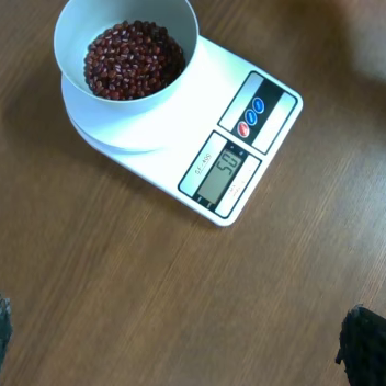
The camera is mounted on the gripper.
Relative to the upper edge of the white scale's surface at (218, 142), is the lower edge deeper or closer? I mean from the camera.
Closer.
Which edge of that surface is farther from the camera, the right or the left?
Right.
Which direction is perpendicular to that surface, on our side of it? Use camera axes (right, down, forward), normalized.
[0.10, -0.14, -0.99]
